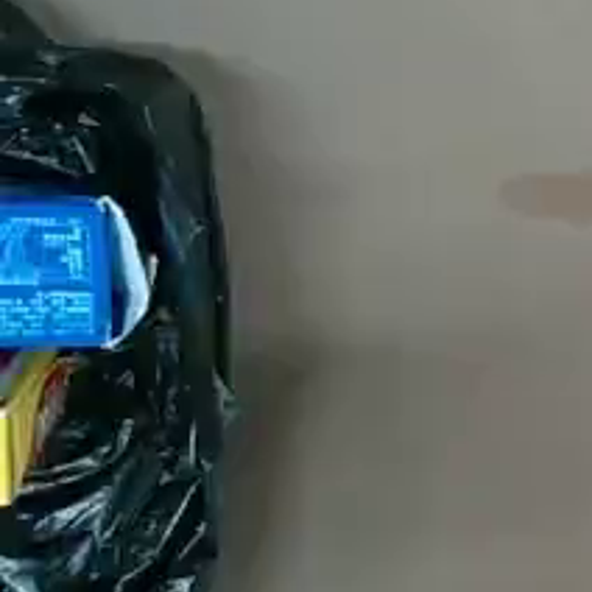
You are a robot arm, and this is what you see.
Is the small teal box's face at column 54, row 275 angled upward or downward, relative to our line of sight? down
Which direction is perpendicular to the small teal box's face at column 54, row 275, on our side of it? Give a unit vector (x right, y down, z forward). x=-0.06, y=0.25, z=-0.97
